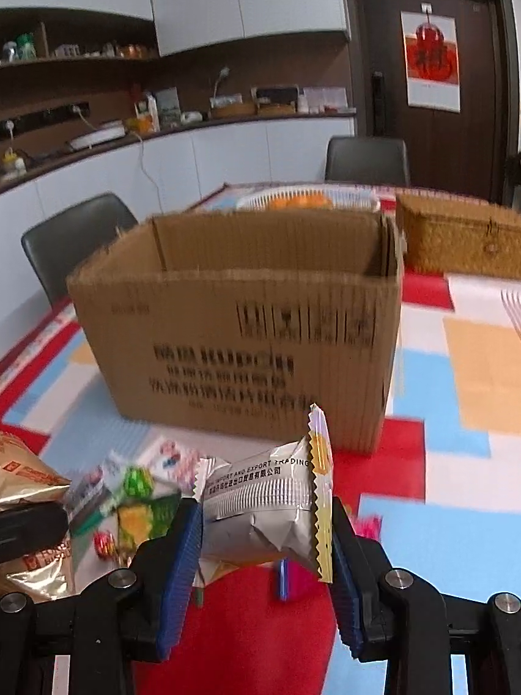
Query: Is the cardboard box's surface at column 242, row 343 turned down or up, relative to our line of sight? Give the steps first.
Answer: Normal (right, down, forward): [-0.26, 0.60, -0.75]
Result: down
